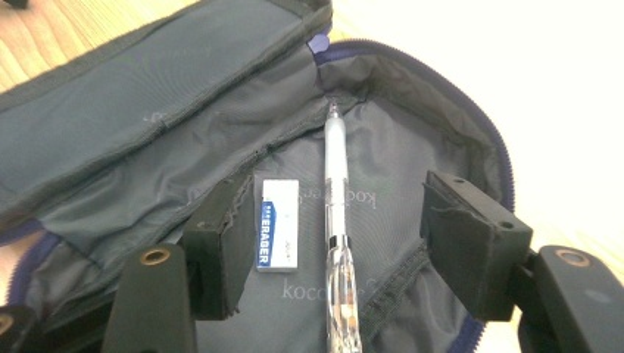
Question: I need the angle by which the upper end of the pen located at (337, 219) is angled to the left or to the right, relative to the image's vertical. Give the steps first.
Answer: Ends: upper (332, 99); lower (342, 352)
Result: 2 deg left

